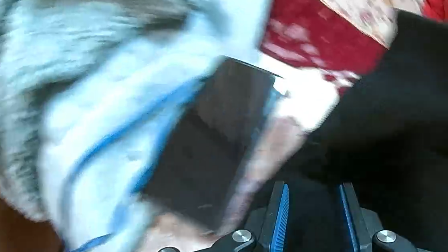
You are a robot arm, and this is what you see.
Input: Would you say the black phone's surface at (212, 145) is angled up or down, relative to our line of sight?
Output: up
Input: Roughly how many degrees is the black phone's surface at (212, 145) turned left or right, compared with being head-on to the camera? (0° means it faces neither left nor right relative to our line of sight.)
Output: left by 7 degrees
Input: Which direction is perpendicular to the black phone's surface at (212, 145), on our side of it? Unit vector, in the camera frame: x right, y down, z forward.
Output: (-0.06, -0.51, -0.86)
